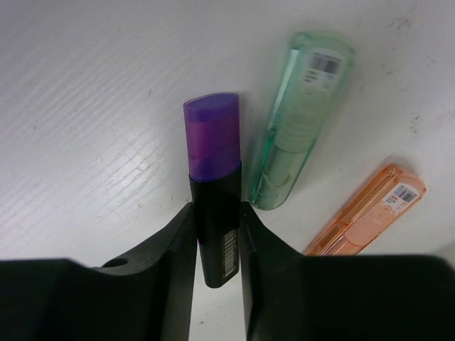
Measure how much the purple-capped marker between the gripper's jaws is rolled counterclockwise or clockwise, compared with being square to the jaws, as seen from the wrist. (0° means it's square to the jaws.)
0 degrees.
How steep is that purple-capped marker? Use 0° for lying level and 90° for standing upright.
1 degree.
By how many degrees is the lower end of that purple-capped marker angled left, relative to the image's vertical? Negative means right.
-3
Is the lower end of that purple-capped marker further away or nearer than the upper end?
Further away.
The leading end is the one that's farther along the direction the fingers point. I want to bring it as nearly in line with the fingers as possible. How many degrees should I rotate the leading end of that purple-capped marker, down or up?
Turn it 70 degrees down.
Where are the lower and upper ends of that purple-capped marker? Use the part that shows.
<220, 287> and <211, 93>
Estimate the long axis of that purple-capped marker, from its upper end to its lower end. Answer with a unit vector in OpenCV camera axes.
[0.02, 0.87, 0.49]
